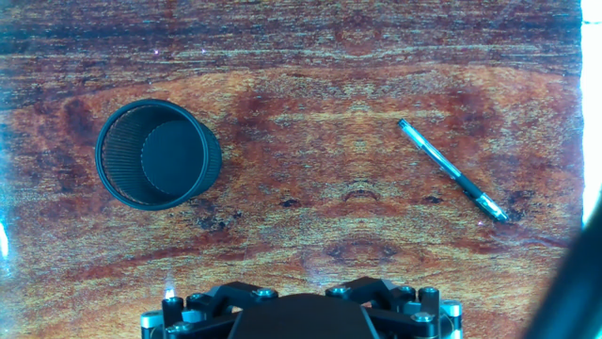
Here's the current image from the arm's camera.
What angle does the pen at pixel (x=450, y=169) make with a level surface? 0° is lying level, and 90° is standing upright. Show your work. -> Ends: right (x=504, y=222); left (x=399, y=121)
Axis, left to right (right, down, forward): [0.72, 0.70, -0.02]
Up: [0.01, 0.00, -1.00]
Result: 2°.
